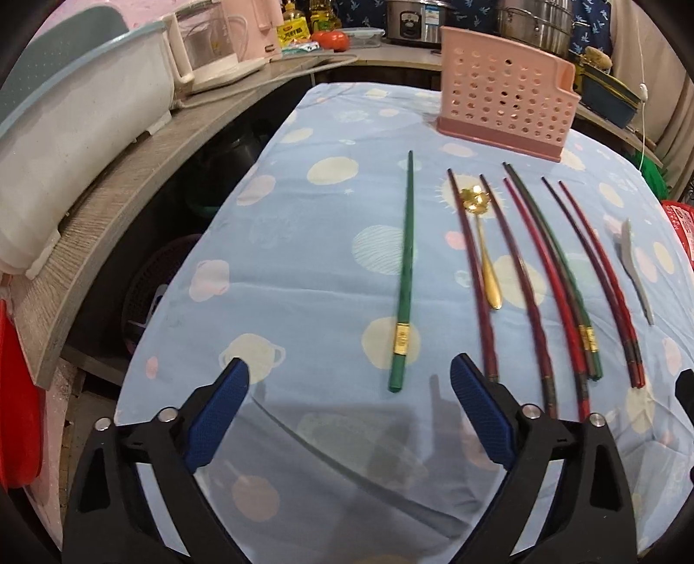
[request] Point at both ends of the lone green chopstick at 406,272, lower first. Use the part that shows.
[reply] 395,393 and 410,150
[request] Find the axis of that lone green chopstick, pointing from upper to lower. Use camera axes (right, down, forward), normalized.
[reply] (-0.18, 0.83, -0.53)
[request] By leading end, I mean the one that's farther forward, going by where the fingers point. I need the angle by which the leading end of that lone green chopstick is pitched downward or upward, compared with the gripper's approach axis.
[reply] Up by 42 degrees
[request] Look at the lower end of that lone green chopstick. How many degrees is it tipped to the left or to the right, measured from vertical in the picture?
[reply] Left by 3 degrees
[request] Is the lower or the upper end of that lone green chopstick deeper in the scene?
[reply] Upper
